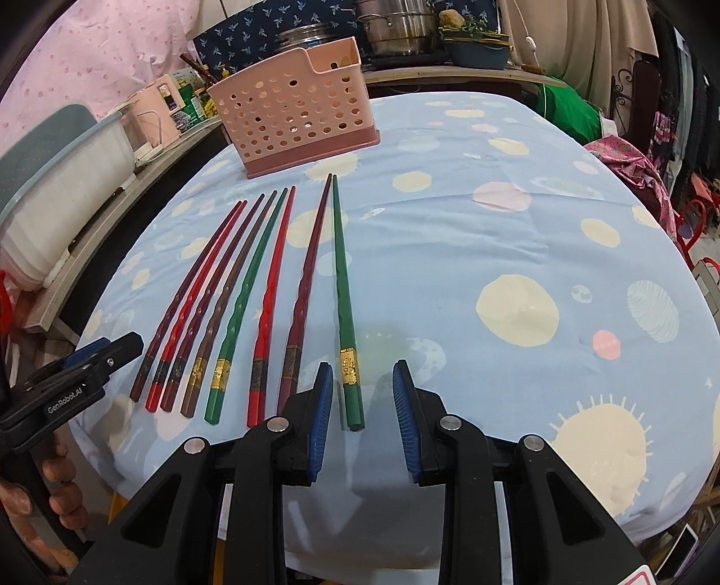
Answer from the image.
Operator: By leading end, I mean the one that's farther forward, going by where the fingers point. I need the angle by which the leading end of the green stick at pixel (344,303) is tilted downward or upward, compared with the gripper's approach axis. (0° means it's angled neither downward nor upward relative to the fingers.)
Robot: Upward by 36 deg
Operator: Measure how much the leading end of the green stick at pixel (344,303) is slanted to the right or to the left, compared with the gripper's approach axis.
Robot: To the left by 7 deg
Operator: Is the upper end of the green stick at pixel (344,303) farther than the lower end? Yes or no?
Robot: Yes
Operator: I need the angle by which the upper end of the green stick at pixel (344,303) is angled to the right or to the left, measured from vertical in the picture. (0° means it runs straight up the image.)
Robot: To the left by 5 deg
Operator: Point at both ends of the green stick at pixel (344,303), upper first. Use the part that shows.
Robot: (334,175) and (356,431)
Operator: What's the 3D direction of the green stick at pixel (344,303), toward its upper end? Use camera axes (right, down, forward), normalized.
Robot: (-0.10, -0.75, 0.66)
